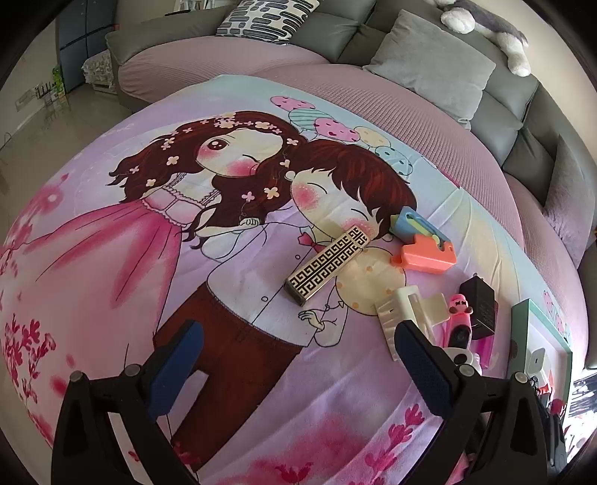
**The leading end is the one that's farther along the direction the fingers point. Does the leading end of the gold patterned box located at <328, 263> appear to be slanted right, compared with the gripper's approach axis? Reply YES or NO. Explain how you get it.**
Ends: right <364, 231>; left <290, 295>
Axis, left to right (right, down, forward): [0.71, -0.51, 0.48]
Fingers: [-0.02, -0.20, 0.98]
Result: YES

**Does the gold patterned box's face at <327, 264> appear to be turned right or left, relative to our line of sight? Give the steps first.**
Normal (right, down, forward): [0.21, -0.51, -0.84]
Result: Right

